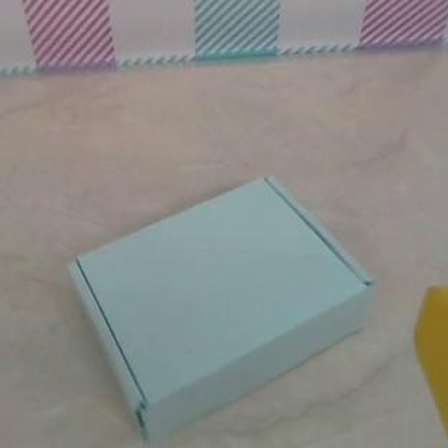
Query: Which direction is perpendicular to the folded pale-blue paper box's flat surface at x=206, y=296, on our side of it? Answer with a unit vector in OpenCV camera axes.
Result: (0.03, -0.63, -0.78)
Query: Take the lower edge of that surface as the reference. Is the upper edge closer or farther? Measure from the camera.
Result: Farther
